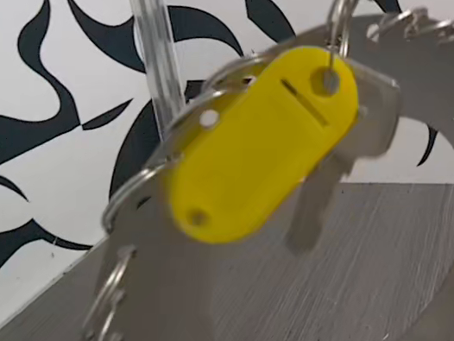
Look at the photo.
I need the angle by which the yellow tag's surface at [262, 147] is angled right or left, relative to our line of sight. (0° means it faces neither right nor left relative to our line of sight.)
4° left

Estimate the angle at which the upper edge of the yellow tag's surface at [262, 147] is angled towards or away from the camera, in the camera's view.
11° towards the camera

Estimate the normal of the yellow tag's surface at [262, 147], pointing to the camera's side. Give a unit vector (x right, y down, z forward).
[-0.13, 0.23, -0.97]

